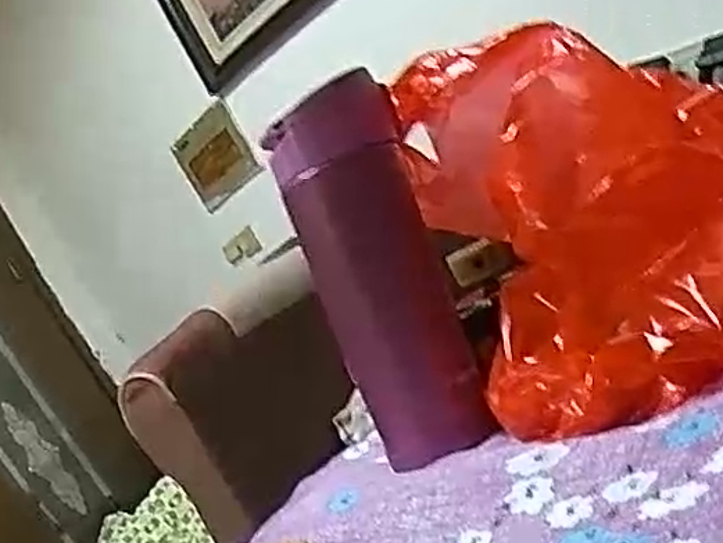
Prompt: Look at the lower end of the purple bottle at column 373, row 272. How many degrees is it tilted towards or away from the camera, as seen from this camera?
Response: towards by 2°

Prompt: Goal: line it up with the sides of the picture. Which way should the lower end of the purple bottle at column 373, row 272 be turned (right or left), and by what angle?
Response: turn it left by 22°

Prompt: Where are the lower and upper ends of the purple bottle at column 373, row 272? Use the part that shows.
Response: column 450, row 455 and column 303, row 91

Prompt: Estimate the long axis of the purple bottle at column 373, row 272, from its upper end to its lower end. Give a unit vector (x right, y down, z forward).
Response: x=0.40, y=0.92, z=-0.05

